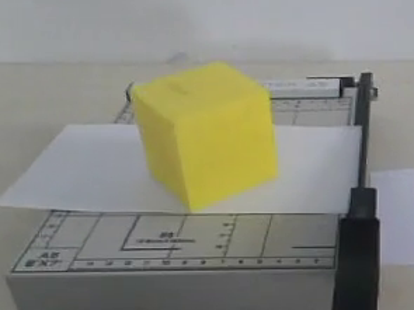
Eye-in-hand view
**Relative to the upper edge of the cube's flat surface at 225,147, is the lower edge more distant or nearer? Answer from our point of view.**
More distant

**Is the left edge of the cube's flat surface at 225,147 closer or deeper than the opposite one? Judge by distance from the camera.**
Closer

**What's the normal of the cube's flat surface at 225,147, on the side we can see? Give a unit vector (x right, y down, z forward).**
[0.46, 0.38, -0.80]

